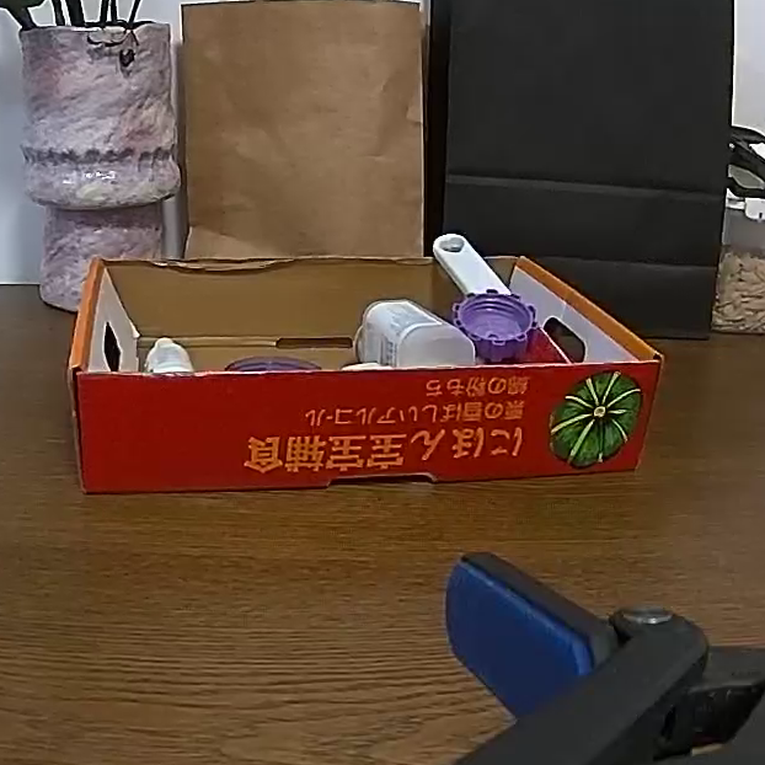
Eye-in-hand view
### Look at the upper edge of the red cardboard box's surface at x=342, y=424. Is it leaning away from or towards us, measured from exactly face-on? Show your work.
Normal (right, down, forward): [0.23, 0.43, -0.87]
Result: towards us

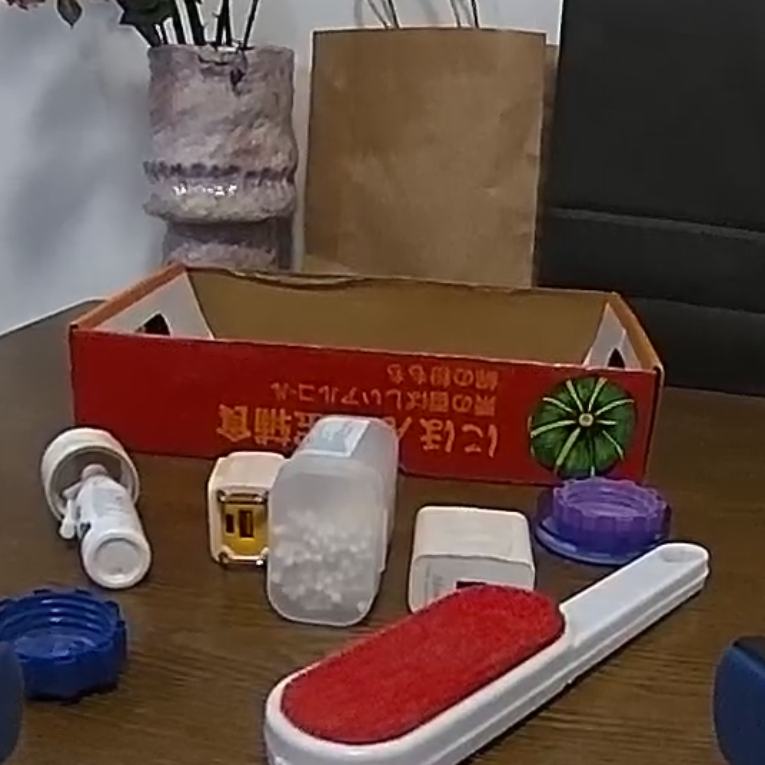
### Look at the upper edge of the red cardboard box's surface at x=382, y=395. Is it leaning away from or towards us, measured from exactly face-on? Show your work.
Normal (right, down, forward): [-0.09, 0.32, -0.94]
Result: towards us

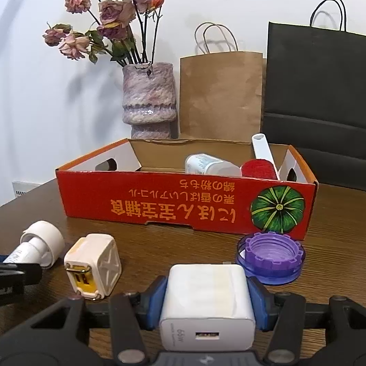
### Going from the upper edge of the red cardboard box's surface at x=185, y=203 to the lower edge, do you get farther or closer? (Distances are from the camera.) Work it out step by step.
Normal (right, down, forward): [-0.26, 0.38, -0.89]
Result: farther

